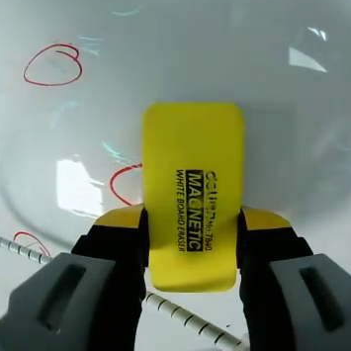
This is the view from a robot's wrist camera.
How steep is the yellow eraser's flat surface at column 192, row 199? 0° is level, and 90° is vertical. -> 2 deg
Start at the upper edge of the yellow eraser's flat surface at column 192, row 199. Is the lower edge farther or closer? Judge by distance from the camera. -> farther
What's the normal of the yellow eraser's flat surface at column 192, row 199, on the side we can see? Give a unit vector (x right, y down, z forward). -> [-0.09, 0.20, -0.98]
